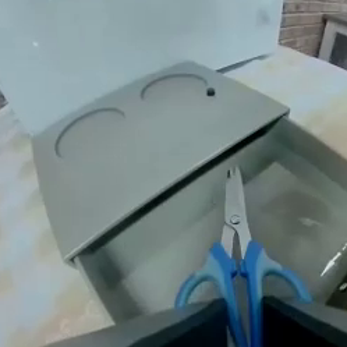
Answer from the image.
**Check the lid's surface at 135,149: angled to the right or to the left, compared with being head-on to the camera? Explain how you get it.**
Normal (right, down, forward): x=-0.22, y=-0.64, z=-0.74
Result: Left.

